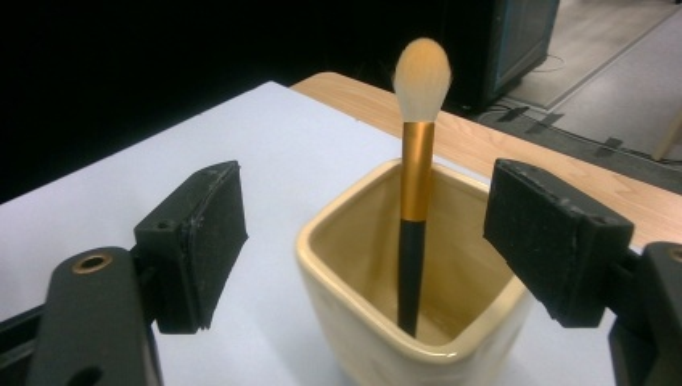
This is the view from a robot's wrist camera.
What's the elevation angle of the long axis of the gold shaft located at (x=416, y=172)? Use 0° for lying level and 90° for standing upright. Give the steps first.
Ends: upper (x=419, y=122); lower (x=413, y=221)
Axis, lower to upper (right, down, forward): [0.03, -0.99, -0.16]
Up: [-0.13, -0.73, -0.67]
Result: 56 degrees
